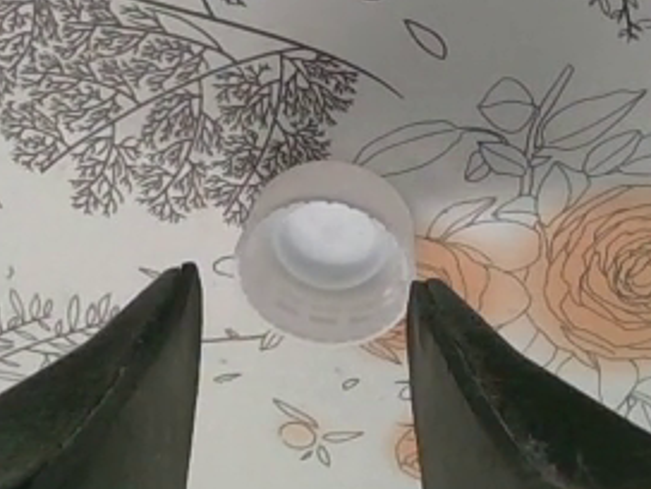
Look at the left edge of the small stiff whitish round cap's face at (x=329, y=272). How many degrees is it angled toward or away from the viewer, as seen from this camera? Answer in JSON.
{"direction": "away", "degrees": 5}
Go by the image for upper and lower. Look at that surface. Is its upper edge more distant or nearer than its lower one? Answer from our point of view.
nearer
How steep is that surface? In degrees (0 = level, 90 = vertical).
26°
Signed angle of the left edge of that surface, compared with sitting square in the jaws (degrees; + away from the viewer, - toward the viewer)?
6
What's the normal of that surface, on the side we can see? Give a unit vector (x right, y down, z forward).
[-0.10, 0.14, -0.99]
